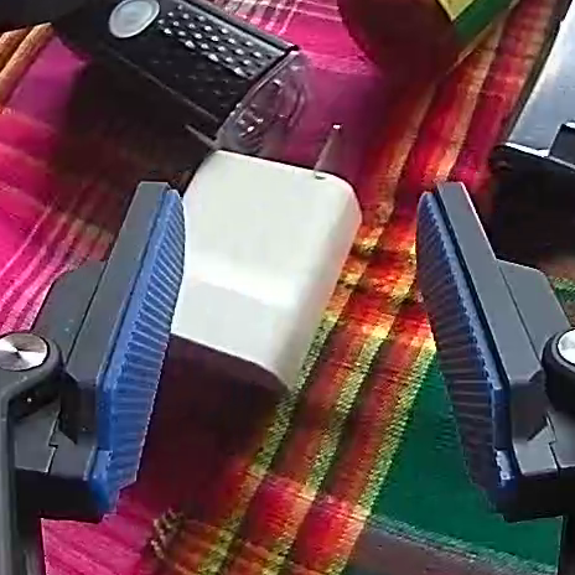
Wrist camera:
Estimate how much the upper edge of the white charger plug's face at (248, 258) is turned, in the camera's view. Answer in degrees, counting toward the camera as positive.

-27

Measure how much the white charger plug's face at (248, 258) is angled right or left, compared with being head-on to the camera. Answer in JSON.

{"direction": "left", "degrees": 15}

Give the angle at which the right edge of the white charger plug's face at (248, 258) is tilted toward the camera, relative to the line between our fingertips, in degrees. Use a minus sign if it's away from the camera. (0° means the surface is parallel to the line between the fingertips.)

11

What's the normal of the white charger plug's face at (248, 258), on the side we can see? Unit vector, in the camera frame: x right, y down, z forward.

x=-0.19, y=-0.41, z=-0.89

